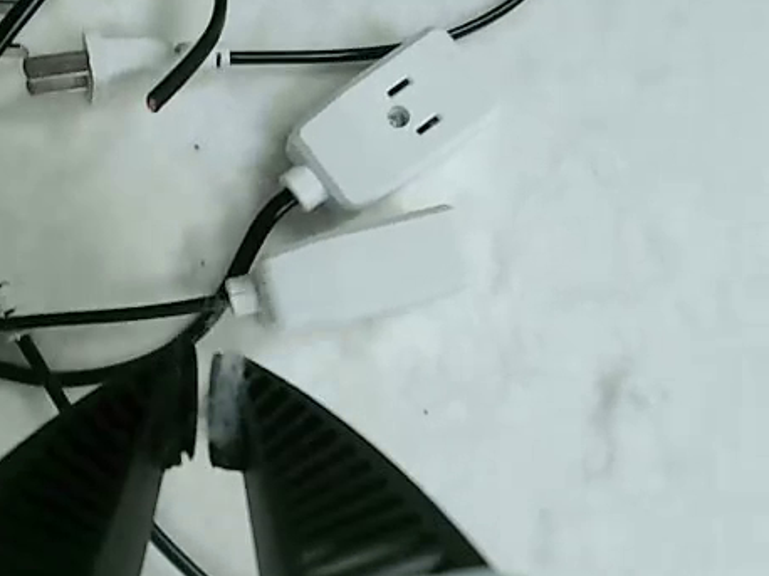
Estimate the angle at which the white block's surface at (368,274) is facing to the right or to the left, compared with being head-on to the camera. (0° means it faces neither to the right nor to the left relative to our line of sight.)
right by 21°
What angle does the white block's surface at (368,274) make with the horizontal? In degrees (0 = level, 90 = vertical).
23°
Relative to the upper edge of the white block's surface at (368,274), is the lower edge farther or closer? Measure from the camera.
farther
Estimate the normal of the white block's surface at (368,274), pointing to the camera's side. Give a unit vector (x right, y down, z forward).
x=0.38, y=0.18, z=-0.91
